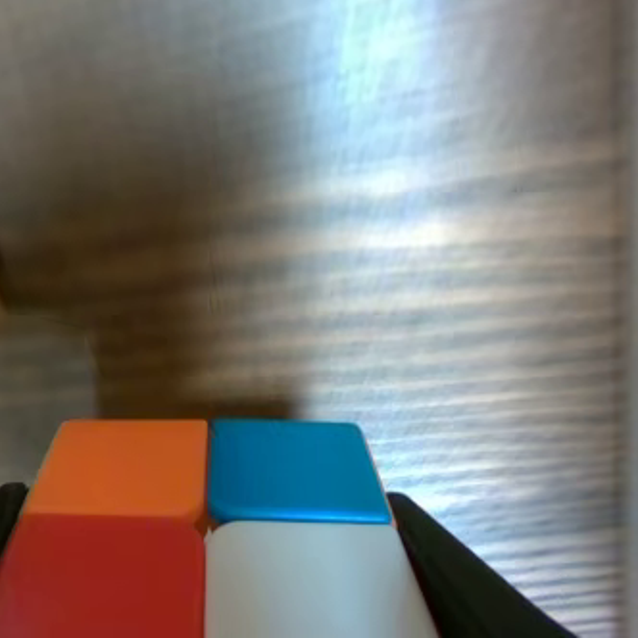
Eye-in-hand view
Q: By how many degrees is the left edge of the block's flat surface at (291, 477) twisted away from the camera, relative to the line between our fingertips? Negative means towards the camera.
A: -1
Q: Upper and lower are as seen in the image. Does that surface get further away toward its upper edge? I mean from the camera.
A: Yes
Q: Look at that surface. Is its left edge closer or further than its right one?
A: Closer
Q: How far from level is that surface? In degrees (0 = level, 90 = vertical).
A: 82 deg
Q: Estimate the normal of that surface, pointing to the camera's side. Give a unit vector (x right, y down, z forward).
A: [0.10, -0.91, -0.40]
